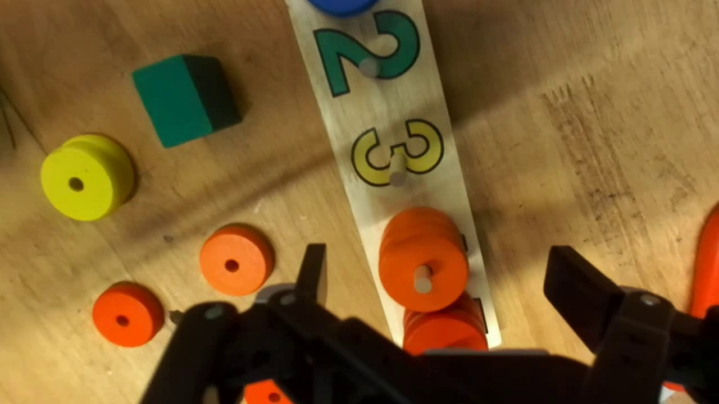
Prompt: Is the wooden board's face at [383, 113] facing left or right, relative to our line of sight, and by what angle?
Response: Left by 1 degree.

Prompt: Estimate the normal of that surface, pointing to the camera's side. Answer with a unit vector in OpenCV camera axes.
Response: (-0.08, 0.32, -0.94)

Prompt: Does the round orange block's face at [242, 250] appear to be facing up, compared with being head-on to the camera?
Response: Nope.

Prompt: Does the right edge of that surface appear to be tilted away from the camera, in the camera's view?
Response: Nope.

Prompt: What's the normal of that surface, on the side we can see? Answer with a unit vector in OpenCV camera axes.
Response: (-0.10, 0.29, -0.95)

